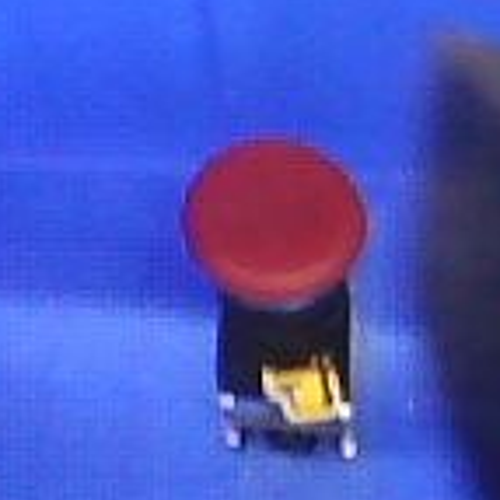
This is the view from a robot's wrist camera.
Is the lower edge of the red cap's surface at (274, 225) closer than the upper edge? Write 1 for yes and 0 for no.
1
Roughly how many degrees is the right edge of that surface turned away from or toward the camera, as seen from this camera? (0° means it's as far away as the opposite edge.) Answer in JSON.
{"direction": "toward", "degrees": 4}
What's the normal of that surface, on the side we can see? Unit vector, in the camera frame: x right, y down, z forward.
x=-0.08, y=-0.50, z=-0.86
